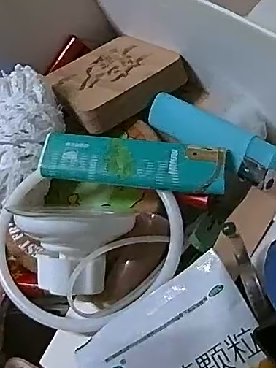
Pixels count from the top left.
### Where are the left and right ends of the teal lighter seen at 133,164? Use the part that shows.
40,153 and 226,173

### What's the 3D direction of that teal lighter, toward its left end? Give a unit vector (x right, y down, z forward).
x=-0.98, y=-0.12, z=0.17

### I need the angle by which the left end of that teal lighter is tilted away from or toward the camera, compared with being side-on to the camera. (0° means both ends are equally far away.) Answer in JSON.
{"direction": "away", "degrees": 11}

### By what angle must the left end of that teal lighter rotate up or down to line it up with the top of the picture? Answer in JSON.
{"turn": "down", "degrees": 6}

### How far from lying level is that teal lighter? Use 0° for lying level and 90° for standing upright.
15 deg.

